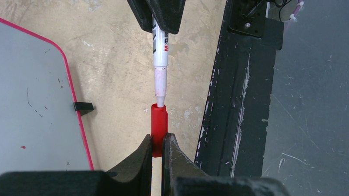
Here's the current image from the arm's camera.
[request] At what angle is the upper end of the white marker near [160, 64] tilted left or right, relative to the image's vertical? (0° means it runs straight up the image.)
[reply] 1 deg left
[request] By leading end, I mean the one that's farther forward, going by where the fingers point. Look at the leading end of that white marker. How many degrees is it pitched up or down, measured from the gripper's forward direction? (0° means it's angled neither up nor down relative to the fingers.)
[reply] 64 deg up
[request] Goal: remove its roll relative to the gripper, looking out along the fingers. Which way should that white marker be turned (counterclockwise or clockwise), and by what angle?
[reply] 0 deg
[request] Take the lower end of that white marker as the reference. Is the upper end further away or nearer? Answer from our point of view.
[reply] nearer
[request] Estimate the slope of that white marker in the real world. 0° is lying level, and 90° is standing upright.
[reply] 35 deg
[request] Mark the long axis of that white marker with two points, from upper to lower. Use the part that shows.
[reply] [159, 17] and [161, 107]
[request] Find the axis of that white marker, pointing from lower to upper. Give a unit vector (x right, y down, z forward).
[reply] [0.01, -0.94, -0.33]
